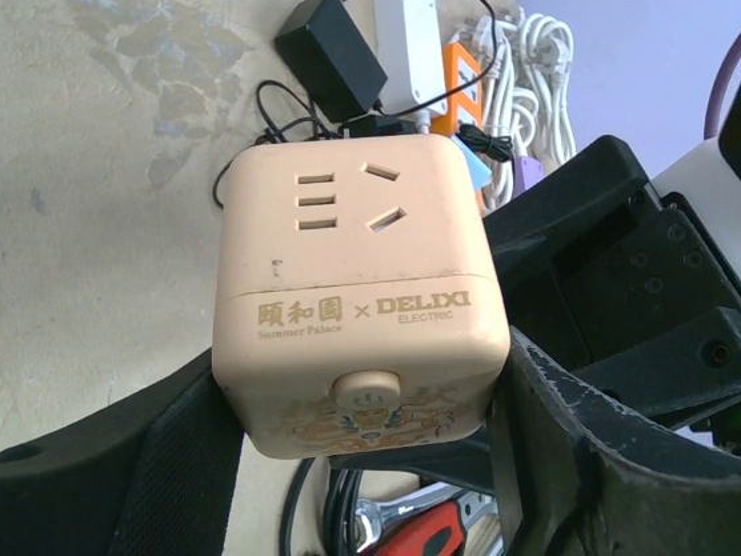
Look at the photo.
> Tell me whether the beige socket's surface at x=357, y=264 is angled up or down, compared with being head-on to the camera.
up
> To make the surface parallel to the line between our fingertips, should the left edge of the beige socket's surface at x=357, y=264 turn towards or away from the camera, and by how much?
turn it away from the camera by 2°
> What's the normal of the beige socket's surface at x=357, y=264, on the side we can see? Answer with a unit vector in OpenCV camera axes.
[-0.01, -0.47, -0.88]
